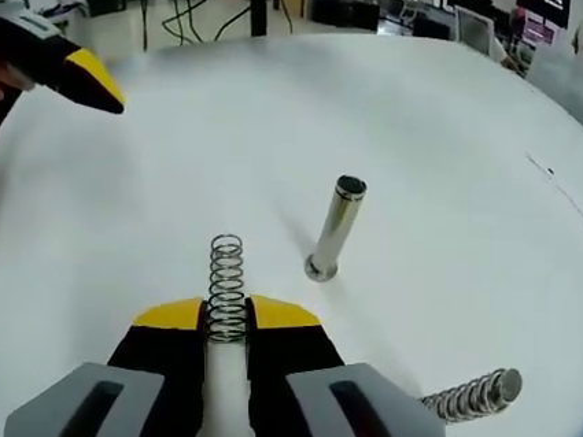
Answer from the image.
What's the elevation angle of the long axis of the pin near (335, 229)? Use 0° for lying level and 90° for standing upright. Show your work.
Ends: lower (314, 280); upper (354, 176)
Axis, upper to lower (right, down, forward): x=-0.12, y=0.64, z=0.76
Up: x=0.13, y=-0.66, z=-0.74
Result: 88 degrees.

